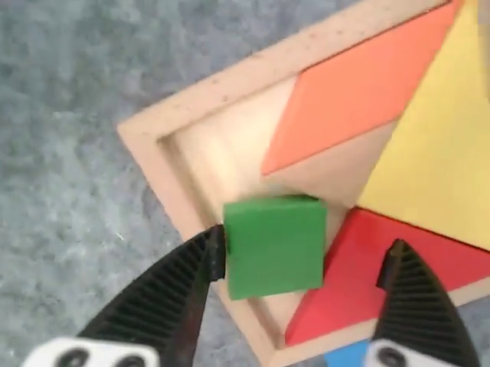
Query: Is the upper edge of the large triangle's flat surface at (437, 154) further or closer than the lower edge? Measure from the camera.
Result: Closer.
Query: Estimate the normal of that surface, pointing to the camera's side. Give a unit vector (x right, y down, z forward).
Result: (0.01, 0.33, -0.94)
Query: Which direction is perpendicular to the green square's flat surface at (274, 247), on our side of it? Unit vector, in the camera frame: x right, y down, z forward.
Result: (0.04, 0.32, -0.95)
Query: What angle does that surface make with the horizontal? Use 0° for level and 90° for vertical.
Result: 2 degrees.
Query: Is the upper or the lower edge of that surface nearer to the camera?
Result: Upper.
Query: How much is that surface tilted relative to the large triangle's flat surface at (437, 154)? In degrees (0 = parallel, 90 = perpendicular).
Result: 2 degrees.
